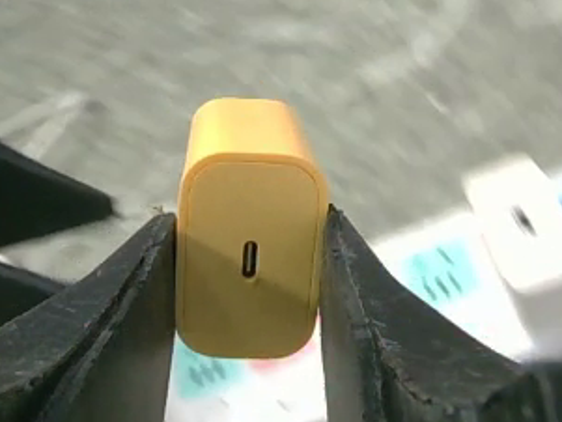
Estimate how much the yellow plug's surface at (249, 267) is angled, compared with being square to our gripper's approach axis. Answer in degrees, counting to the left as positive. -4
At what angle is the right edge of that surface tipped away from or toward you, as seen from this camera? 1° away from me
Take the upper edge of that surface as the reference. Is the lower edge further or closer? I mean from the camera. further
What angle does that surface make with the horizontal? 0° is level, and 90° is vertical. 54°
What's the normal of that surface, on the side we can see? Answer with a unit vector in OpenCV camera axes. [0.06, 0.31, -0.95]
